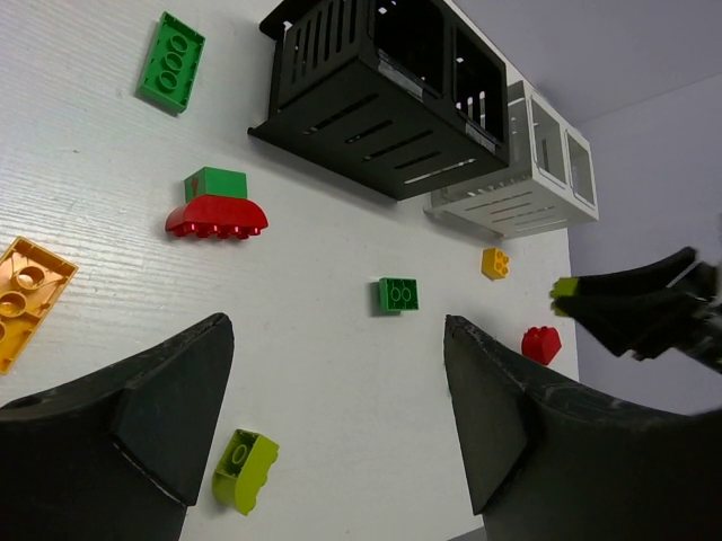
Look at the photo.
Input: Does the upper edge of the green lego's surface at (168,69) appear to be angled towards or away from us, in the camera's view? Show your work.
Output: Normal (right, down, forward): (0.71, -0.12, -0.69)
Result: away
